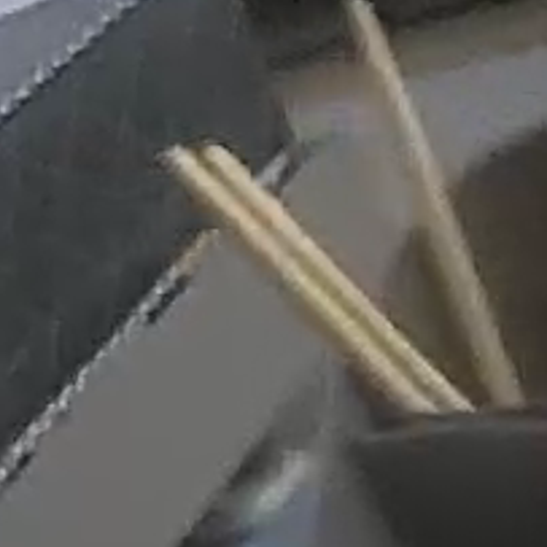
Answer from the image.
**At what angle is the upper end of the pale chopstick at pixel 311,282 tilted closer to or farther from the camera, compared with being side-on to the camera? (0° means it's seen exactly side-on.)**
Closer by 5 deg.

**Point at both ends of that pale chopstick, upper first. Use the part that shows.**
179,141 and 446,421

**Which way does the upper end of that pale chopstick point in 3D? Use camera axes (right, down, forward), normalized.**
x=-0.70, y=-0.71, z=-0.07

